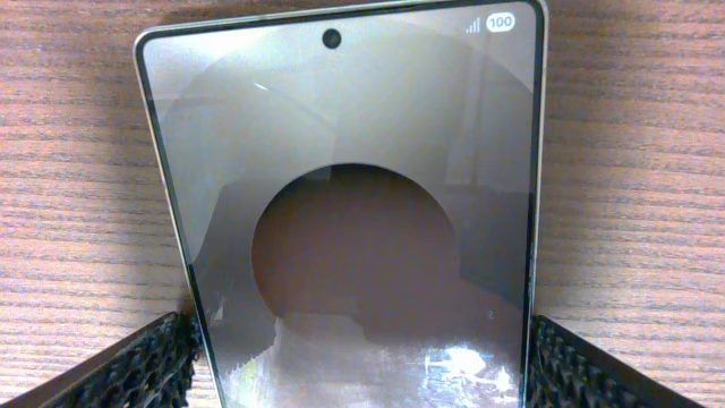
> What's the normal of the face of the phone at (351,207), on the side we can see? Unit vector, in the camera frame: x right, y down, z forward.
(-0.03, 0.30, -0.95)
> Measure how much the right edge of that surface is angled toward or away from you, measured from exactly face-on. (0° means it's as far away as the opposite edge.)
toward by 3 degrees
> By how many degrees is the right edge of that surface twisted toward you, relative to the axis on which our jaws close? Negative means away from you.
1
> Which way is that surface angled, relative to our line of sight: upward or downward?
down
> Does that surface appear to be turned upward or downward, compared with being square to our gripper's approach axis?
up
